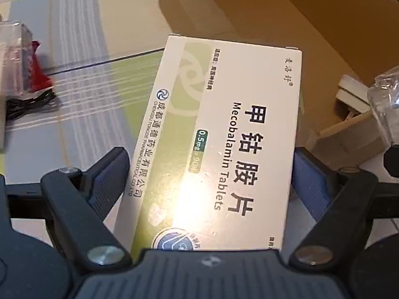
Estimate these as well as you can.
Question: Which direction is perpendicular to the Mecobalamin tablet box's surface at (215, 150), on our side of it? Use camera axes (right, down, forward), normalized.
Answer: x=-0.07, y=-0.33, z=-0.94

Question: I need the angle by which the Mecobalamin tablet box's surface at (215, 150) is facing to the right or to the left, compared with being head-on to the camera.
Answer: 2° to the left

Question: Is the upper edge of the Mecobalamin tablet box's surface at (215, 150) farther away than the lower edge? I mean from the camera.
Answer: yes

